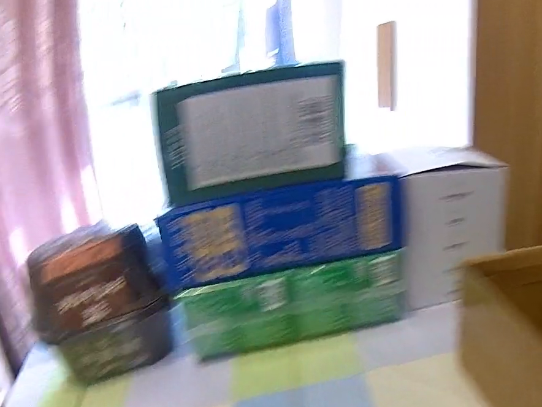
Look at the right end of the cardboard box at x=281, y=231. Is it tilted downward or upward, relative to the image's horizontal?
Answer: up
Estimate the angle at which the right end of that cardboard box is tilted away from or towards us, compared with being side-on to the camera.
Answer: 0 degrees
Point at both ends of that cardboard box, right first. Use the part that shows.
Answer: x=403, y=213 and x=161, y=256
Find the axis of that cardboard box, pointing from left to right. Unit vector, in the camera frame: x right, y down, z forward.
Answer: (0.99, -0.15, -0.01)
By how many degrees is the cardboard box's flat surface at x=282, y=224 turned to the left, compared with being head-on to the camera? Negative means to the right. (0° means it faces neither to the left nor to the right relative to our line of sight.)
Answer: -4
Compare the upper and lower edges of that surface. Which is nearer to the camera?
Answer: upper
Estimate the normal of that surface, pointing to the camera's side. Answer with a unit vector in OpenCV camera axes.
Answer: (0.03, 0.28, -0.96)
